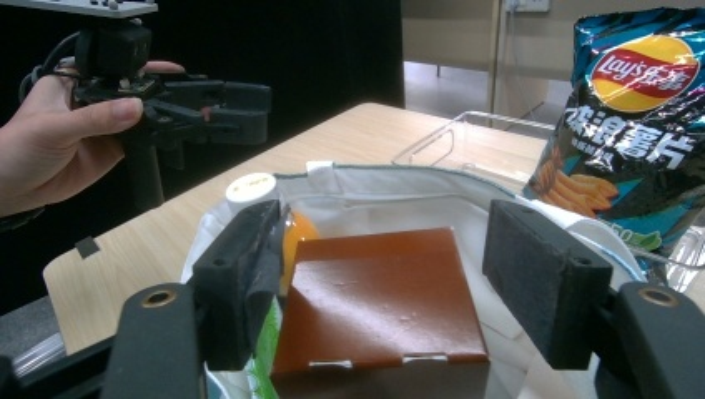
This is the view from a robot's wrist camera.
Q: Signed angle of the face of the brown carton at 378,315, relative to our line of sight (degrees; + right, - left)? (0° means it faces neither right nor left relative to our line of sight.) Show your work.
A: Normal (right, down, forward): x=-0.13, y=-0.80, z=-0.58
Result: -6
